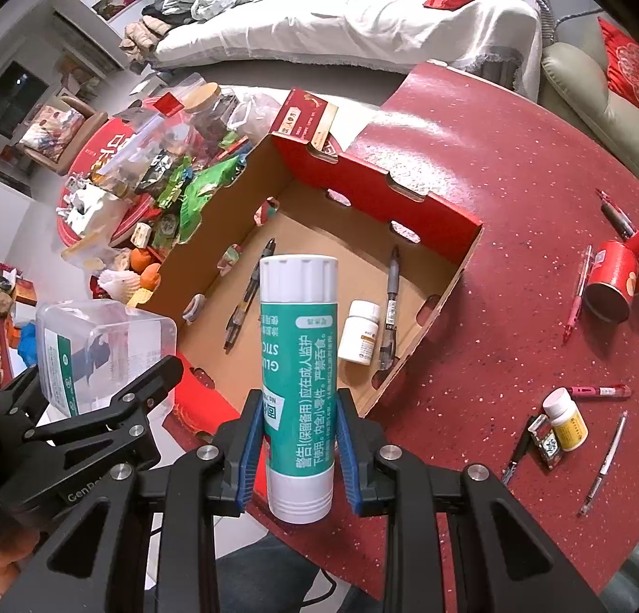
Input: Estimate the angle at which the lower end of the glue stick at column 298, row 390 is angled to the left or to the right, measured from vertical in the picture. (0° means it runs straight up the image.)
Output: 0°
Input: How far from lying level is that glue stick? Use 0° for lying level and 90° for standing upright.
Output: 14°
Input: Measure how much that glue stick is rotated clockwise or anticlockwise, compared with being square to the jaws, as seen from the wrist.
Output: 0°
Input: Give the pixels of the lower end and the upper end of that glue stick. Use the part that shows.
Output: column 299, row 523 and column 298, row 254
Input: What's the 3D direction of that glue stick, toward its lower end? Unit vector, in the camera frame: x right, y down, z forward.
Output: x=0.00, y=1.00, z=0.00
